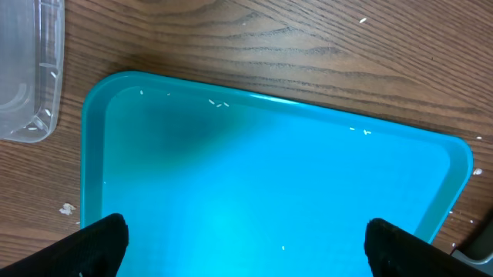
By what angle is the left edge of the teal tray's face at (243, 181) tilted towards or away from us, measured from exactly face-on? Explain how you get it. Normal (right, down, forward): (0.10, 0.34, -0.93)
Result: 6 degrees towards
